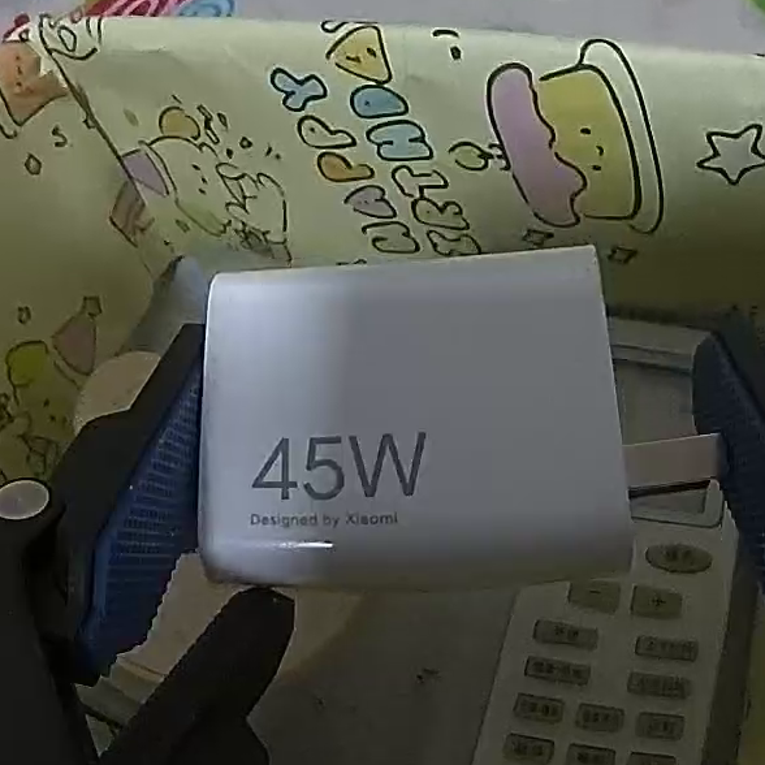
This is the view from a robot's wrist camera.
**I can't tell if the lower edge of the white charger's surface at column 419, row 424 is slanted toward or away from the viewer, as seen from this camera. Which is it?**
toward

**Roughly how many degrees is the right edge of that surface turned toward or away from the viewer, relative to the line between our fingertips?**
4° toward

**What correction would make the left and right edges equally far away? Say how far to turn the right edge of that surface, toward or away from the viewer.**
turn it 7° away from the viewer

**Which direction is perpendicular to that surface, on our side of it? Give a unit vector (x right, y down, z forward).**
[-0.16, -0.28, -0.95]

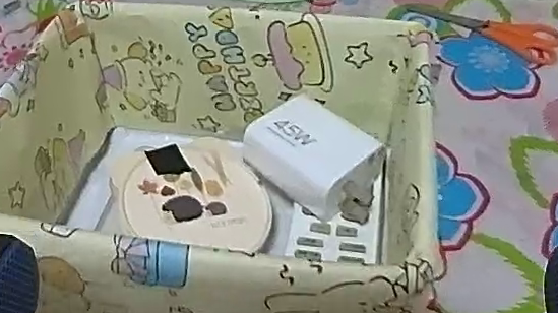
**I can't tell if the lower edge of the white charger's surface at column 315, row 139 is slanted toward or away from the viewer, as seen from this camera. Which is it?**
toward

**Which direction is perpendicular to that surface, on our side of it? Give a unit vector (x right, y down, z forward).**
[0.04, -0.70, -0.72]

